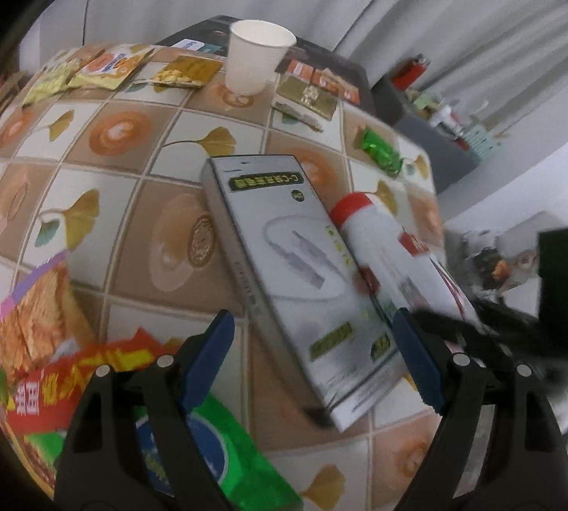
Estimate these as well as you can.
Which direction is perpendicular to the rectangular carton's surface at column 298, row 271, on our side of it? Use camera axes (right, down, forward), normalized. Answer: (0.41, -0.40, -0.82)
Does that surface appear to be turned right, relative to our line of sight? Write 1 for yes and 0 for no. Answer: 1
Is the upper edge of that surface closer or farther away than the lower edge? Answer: Farther away
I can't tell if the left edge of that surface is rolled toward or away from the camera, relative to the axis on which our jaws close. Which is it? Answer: Toward
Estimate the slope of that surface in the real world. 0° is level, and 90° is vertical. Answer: 5°
